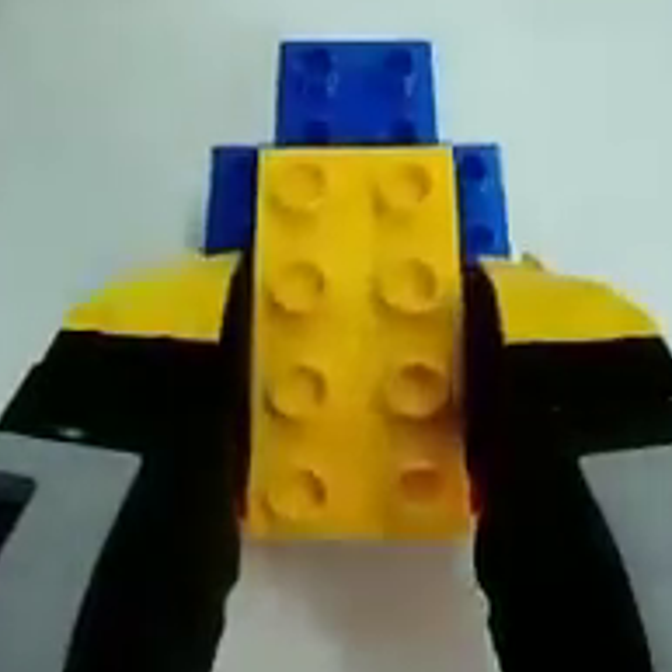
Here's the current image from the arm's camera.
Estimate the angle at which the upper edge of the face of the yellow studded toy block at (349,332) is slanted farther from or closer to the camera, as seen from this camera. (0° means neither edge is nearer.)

2° farther from the camera

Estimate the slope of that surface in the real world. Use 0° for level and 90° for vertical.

27°

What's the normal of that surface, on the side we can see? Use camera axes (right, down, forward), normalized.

(-0.02, -0.02, -1.00)

